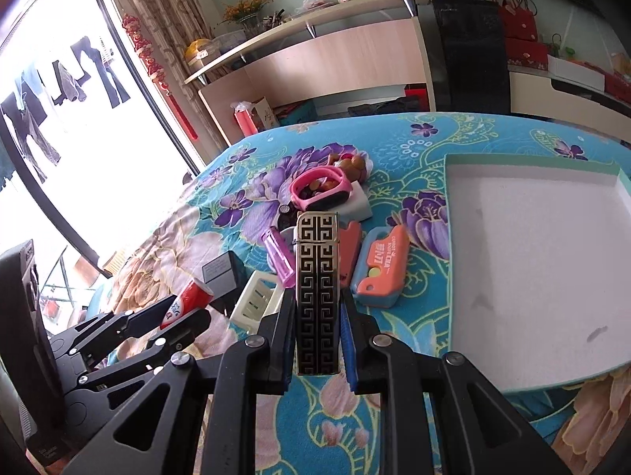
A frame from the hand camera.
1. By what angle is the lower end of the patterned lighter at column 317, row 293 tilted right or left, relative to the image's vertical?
0°
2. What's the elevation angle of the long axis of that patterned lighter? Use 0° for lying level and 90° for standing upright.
27°
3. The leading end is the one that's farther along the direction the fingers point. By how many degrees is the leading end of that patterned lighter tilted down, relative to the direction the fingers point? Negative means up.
-60
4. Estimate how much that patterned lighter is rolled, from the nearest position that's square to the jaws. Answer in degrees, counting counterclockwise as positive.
1
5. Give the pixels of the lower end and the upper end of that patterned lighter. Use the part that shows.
column 317, row 375 and column 316, row 211
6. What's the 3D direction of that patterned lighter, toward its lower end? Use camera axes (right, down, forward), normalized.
(0.01, 0.97, -0.24)
